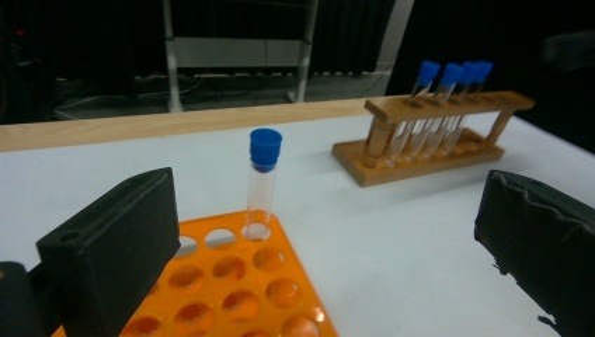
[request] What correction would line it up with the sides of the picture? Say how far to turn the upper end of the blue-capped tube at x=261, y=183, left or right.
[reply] turn it left by 6 deg
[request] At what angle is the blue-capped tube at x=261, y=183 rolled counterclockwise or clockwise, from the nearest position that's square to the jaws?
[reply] clockwise by 9 deg
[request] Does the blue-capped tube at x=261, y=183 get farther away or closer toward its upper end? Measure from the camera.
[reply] closer
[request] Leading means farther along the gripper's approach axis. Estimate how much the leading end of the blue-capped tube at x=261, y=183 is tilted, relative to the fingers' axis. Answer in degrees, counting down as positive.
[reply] 71
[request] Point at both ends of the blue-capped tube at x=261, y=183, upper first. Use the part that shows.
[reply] x=267, y=128 and x=255, y=239
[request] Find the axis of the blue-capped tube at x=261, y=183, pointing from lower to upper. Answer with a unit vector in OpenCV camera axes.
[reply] (0.15, -0.80, -0.58)
